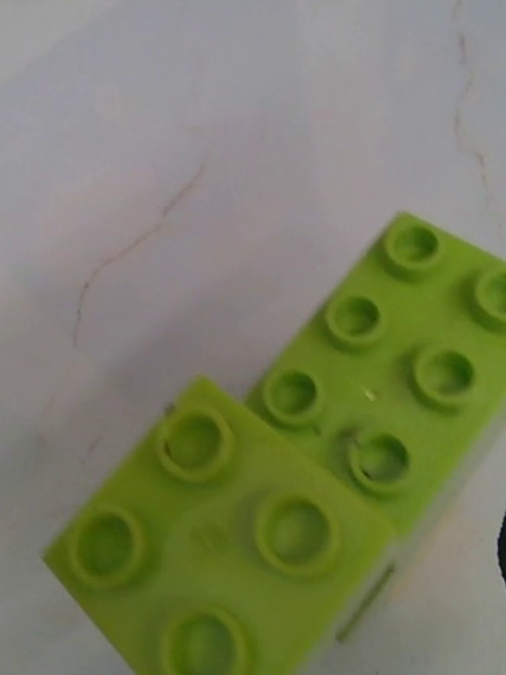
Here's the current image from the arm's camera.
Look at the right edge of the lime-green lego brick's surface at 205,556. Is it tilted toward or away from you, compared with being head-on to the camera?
toward

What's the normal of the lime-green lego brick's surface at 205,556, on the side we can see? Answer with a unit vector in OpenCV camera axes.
(-0.11, -0.36, -0.92)

